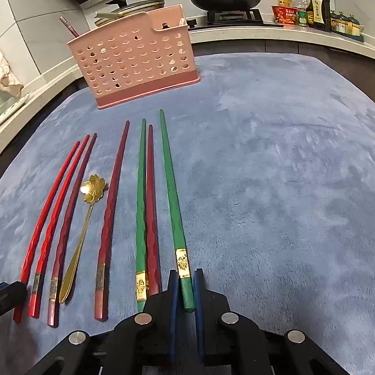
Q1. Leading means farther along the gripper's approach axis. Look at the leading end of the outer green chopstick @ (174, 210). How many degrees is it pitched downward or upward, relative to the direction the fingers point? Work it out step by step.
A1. Ends: upper (161, 109); lower (190, 311)
Axis, lower to upper (right, down, forward): x=-0.14, y=-0.71, z=0.69
Fingers: x=0.00, y=-0.09, z=1.00
Result: 41° upward

